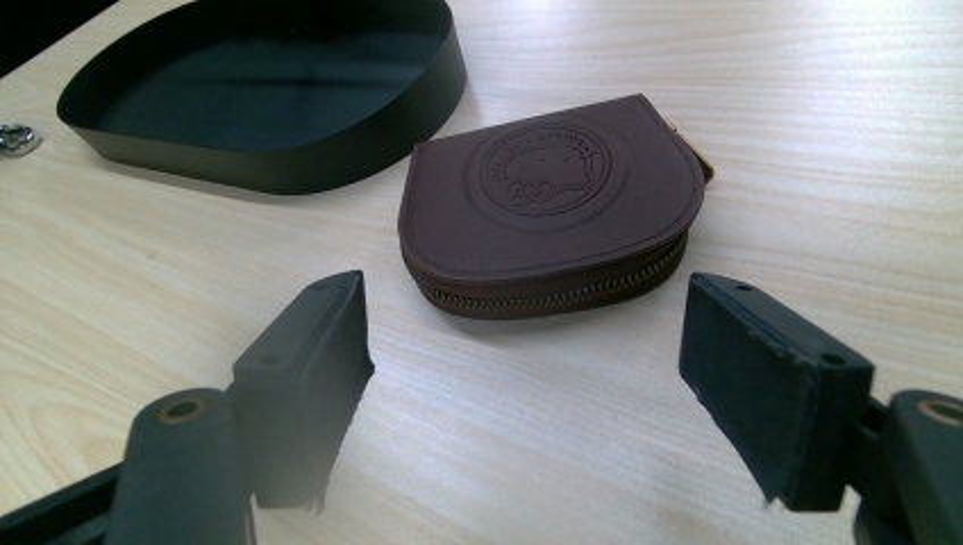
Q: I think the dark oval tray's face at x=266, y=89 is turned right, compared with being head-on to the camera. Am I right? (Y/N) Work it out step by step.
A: Normal (right, down, forward): (-0.24, -0.57, -0.79)
Result: N
